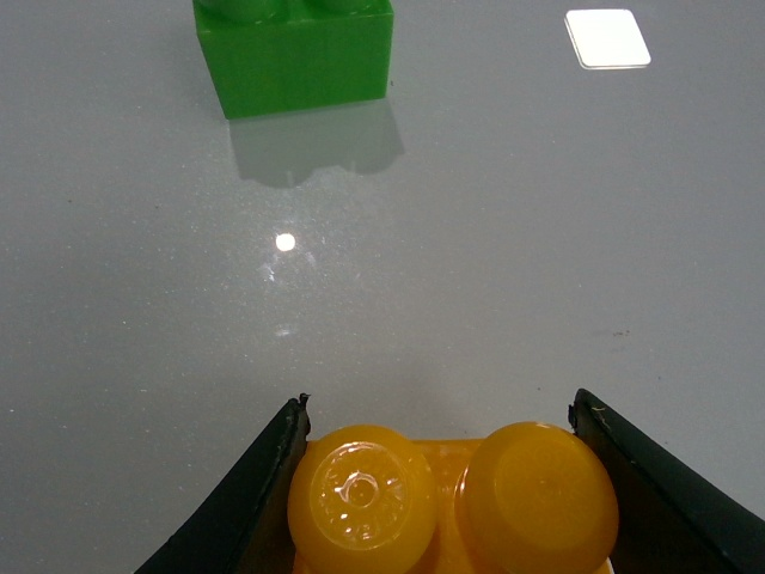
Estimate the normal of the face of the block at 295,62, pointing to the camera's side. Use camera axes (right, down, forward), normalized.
[0.23, 0.91, -0.34]
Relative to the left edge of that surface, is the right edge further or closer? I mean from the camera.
Further.
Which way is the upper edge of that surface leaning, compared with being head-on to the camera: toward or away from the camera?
Toward the camera.
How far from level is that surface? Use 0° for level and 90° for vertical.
88°.
